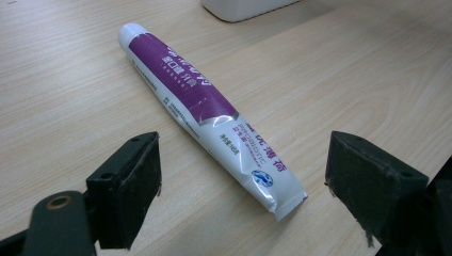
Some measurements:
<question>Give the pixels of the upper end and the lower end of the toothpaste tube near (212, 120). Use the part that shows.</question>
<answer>(123, 26) and (294, 208)</answer>
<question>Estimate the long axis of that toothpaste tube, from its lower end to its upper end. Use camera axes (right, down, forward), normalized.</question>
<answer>(-0.63, -0.66, 0.41)</answer>
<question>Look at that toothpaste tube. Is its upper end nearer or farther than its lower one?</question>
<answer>Farther.</answer>
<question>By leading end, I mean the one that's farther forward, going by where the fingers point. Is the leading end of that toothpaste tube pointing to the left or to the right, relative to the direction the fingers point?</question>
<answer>To the left.</answer>
